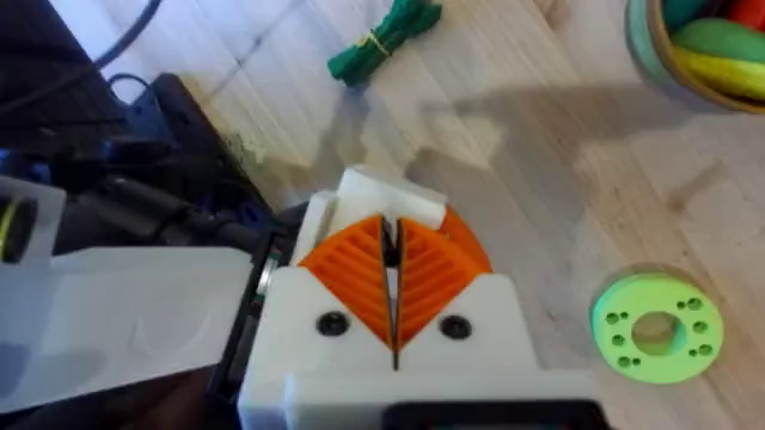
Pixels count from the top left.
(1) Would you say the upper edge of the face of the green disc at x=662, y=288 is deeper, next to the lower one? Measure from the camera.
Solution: No
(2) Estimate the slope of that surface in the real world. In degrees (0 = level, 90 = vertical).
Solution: 0 deg
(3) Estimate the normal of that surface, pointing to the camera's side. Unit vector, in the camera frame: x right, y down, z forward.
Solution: (-0.27, 0.22, -0.94)
